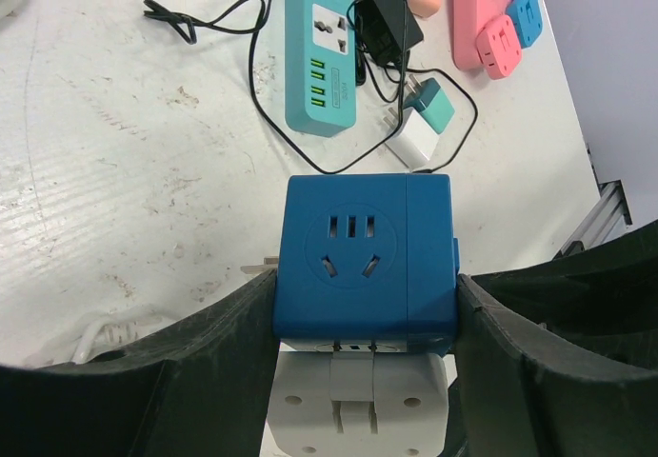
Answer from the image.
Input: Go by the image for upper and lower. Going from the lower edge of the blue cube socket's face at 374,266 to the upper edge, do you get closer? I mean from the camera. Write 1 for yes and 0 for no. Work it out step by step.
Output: Normal (right, down, forward): (-0.16, -0.42, -0.89)
Result: 0
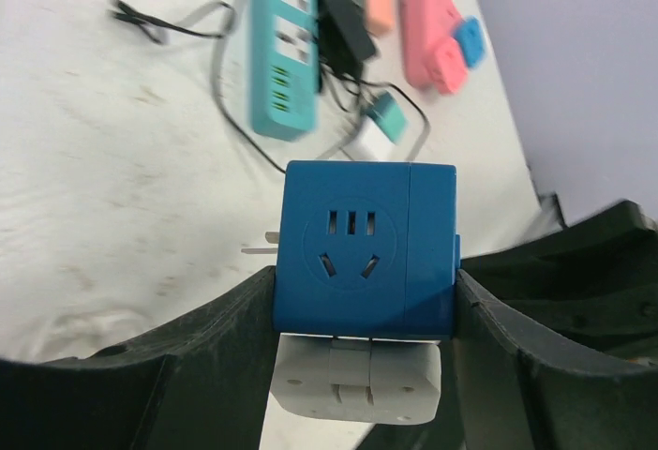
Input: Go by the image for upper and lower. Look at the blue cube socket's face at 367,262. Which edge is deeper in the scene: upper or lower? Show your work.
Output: Normal (right, down, forward): (-0.17, -0.29, -0.94)
Result: upper
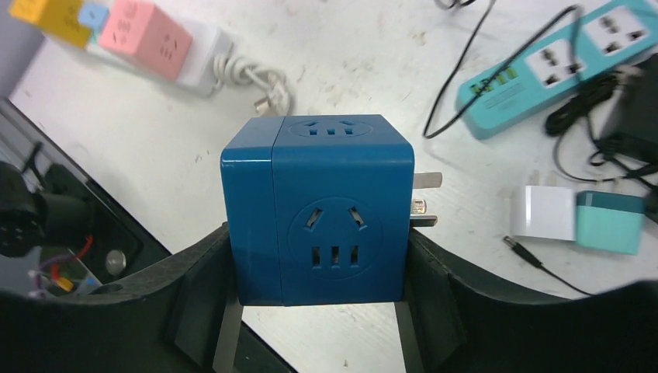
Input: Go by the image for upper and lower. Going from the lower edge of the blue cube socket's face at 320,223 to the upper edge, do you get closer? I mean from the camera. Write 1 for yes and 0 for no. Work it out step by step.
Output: Normal (right, down, forward): (0.05, 0.35, -0.94)
Result: 1
